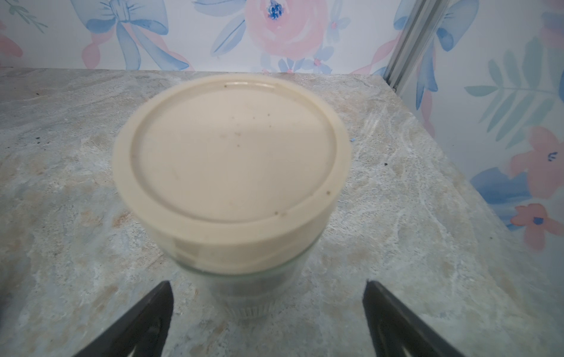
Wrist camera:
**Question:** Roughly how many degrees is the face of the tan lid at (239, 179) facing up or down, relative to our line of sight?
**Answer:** 39 degrees up.

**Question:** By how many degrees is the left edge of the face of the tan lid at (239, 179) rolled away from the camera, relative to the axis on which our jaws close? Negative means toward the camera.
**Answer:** -2

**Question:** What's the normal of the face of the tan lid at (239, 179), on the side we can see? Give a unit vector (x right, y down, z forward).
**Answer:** [0.07, -0.63, -0.77]

